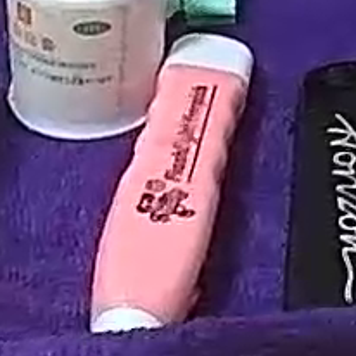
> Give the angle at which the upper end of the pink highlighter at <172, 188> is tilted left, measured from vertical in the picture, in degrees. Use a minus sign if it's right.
-16
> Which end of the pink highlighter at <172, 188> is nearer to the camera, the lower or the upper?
Lower
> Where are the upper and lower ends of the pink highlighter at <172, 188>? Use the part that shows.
<218, 35> and <128, 341>
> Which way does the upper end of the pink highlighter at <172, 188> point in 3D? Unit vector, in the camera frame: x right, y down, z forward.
(0.17, -0.61, 0.77)
